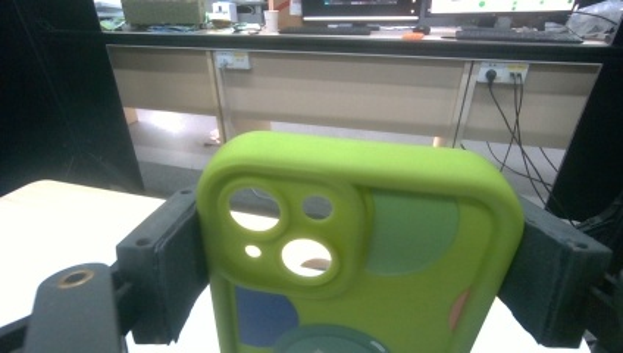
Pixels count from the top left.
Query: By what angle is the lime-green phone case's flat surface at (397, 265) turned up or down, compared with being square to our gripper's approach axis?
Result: down by 4 deg
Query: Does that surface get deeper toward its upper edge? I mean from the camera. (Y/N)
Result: N
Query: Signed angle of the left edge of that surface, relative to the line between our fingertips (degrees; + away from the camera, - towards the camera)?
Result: 7
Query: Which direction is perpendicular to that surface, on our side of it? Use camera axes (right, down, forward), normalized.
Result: [-0.11, 0.37, -0.92]
